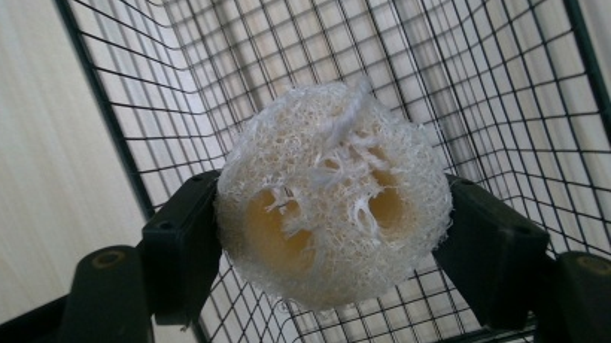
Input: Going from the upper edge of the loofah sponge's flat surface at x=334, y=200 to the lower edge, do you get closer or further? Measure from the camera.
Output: Further
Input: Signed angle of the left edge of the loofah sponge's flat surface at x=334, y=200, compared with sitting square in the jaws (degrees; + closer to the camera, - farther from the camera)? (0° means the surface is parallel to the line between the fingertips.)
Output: -4
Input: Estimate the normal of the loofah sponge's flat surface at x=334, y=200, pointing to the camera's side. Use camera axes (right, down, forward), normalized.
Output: x=-0.03, y=0.29, z=-0.96
